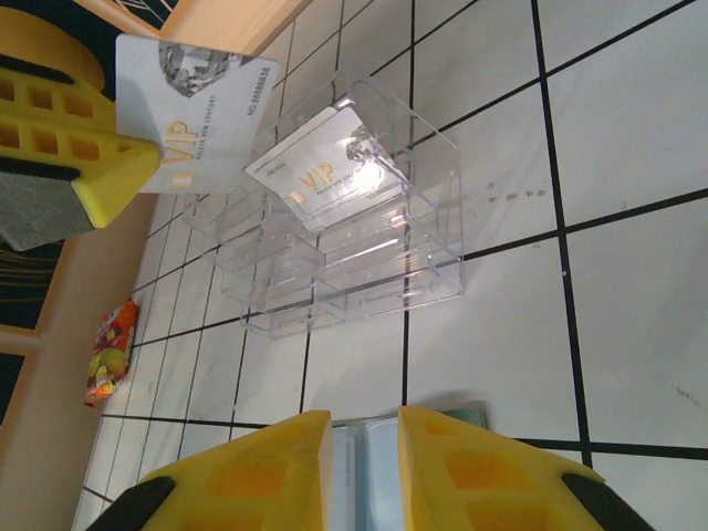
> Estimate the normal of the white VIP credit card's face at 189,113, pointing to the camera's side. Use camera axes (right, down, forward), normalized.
x=0.26, y=0.89, z=-0.37
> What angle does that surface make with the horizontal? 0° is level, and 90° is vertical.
77 degrees
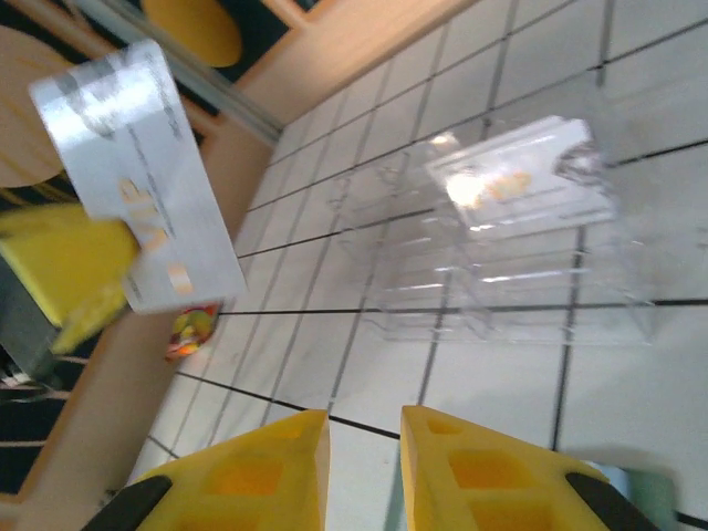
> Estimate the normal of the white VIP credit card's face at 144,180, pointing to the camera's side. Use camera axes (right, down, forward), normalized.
x=-0.24, y=0.36, z=-0.90
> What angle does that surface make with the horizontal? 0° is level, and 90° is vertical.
60 degrees
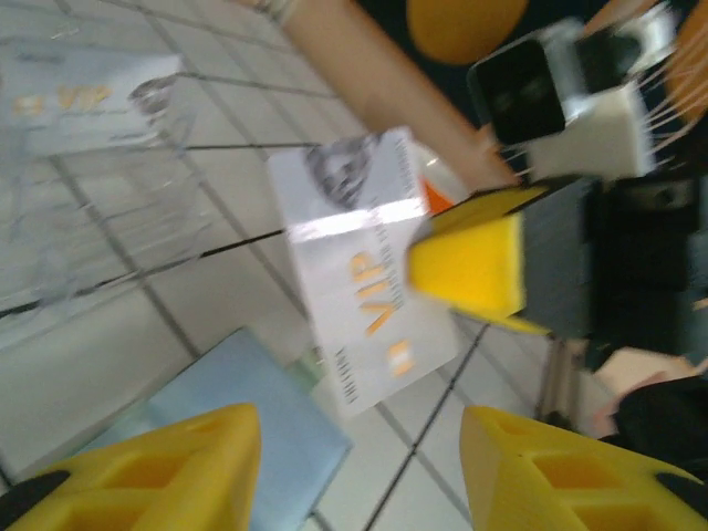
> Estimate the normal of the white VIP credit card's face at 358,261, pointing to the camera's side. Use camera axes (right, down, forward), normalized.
x=0.50, y=0.03, z=-0.86
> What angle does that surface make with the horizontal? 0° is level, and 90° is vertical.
43 degrees
